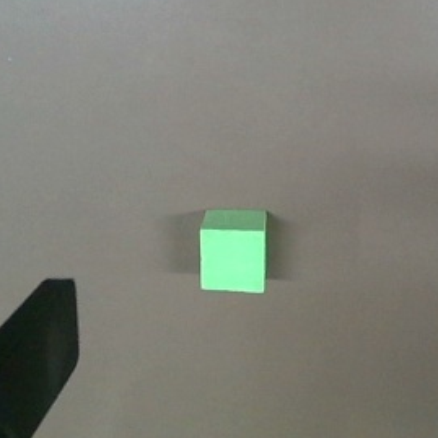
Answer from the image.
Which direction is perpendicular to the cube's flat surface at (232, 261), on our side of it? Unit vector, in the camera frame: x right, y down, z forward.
[-0.09, 0.33, -0.94]
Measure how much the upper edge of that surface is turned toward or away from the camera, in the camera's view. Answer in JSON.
{"direction": "toward", "degrees": 23}
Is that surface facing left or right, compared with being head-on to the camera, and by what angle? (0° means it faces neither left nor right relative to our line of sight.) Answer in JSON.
{"direction": "left", "degrees": 4}
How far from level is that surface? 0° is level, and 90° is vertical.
1 degree
